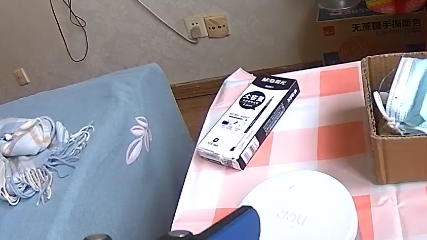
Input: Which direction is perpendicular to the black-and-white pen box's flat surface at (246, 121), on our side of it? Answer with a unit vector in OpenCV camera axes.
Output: (-0.33, -0.74, -0.59)
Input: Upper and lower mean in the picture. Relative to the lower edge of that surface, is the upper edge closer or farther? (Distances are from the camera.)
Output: farther
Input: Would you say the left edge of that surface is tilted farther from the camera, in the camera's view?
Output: yes
